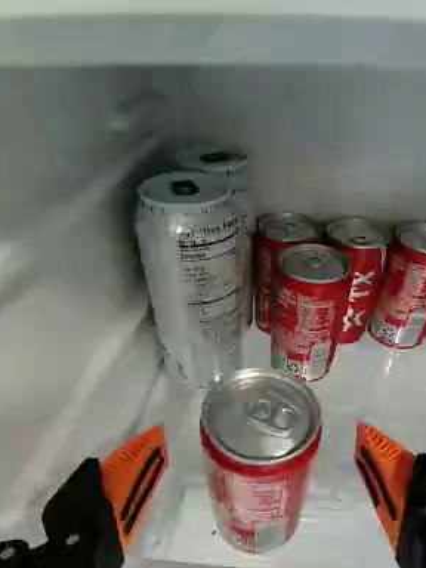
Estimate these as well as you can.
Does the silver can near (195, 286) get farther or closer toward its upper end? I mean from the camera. closer
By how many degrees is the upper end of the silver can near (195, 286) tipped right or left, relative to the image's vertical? 6° left
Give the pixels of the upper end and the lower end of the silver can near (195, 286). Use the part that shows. (182, 172) and (206, 385)
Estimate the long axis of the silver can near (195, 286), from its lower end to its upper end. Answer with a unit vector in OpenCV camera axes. [-0.05, -0.88, -0.47]
